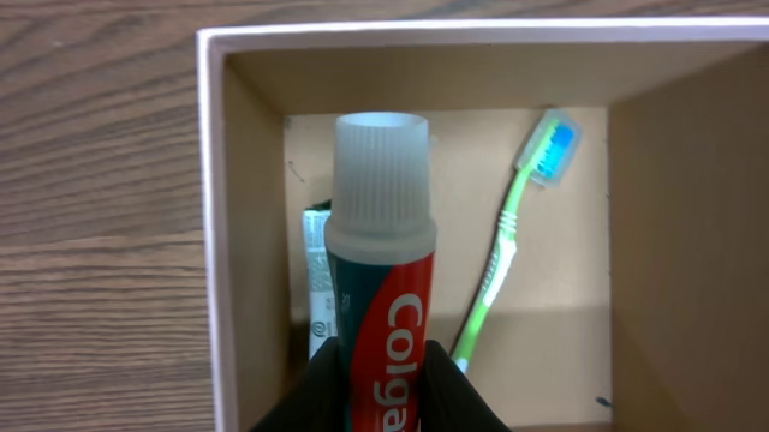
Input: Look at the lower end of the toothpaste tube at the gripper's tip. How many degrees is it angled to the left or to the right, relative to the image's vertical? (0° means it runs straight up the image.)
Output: 1 degree to the left
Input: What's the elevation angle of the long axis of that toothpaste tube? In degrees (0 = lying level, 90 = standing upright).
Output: 13 degrees
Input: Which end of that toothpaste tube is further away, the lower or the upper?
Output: The lower end
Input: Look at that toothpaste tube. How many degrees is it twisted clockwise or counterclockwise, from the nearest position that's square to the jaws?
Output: 1 degree clockwise
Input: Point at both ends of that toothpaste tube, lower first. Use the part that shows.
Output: (379,431) and (386,113)
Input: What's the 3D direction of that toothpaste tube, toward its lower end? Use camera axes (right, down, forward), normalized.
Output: x=-0.02, y=0.97, z=0.25
